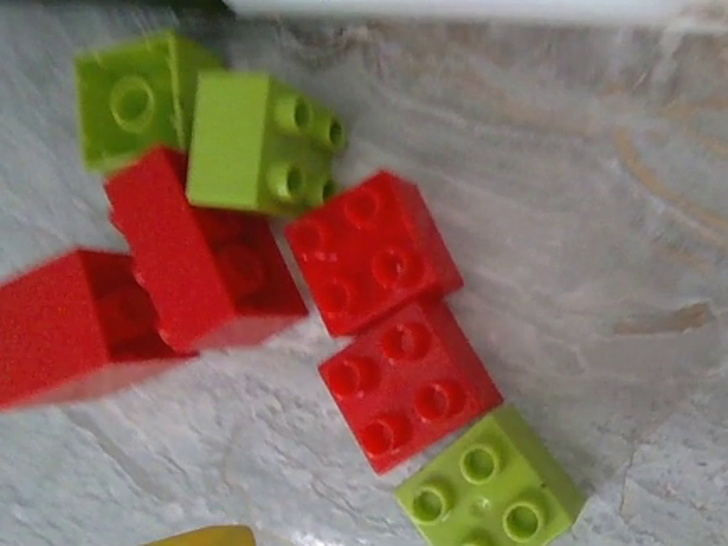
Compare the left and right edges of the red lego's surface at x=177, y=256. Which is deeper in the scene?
the left edge
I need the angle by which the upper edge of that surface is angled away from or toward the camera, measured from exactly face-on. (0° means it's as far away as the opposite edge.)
6 degrees away from the camera
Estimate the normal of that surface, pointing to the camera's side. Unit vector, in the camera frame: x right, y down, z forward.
(-0.46, -0.07, -0.89)
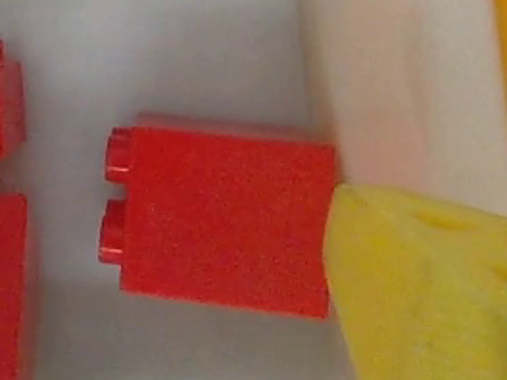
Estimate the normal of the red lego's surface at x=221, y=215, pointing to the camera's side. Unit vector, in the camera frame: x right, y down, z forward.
(0.14, 0.21, -0.97)
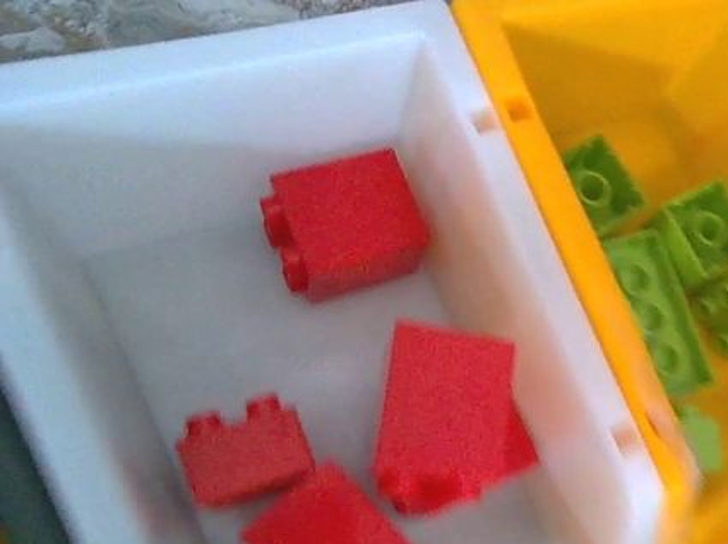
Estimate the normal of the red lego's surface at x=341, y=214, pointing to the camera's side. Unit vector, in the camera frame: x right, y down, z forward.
(0.10, -0.32, -0.94)
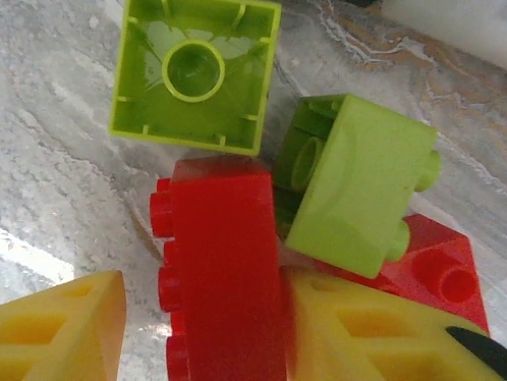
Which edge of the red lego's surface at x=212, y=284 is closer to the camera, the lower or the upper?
the upper edge
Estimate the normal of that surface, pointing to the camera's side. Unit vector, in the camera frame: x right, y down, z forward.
(0.15, 0.08, -0.99)
